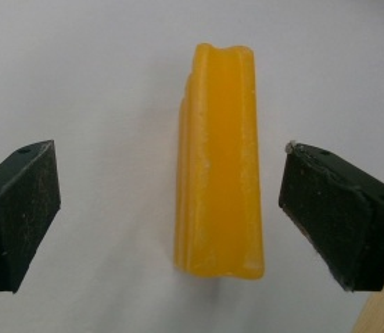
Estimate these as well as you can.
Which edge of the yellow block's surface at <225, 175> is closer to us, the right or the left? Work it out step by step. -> Normal (right, down, forward): (0.12, -0.28, -0.95)
Result: The left edge.
